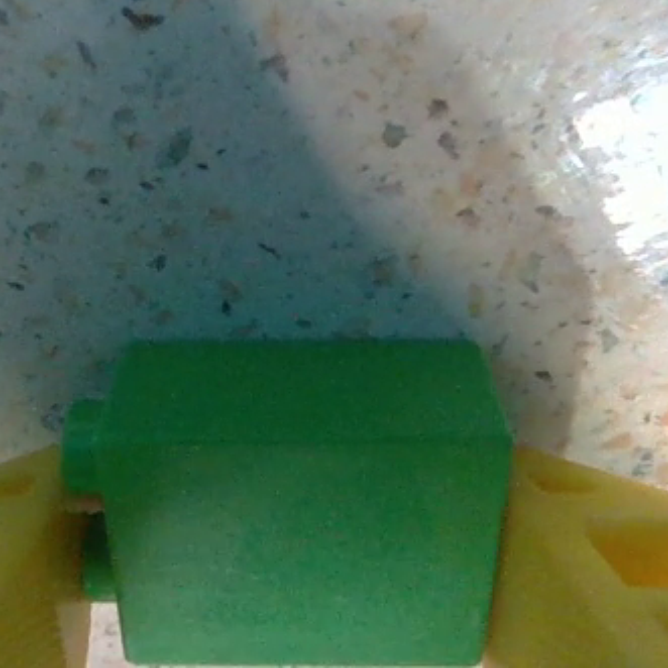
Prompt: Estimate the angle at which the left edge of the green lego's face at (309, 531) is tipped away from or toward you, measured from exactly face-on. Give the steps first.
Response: Normal (right, down, forward): x=0.06, y=0.54, z=-0.84
Result: 2° toward.

